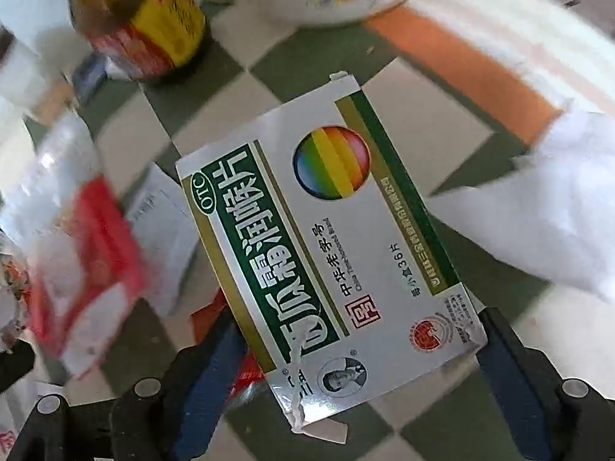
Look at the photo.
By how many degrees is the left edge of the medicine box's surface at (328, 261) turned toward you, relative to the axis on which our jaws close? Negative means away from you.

-1

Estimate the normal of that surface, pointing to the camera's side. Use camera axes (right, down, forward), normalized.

x=-0.15, y=-0.11, z=-0.98

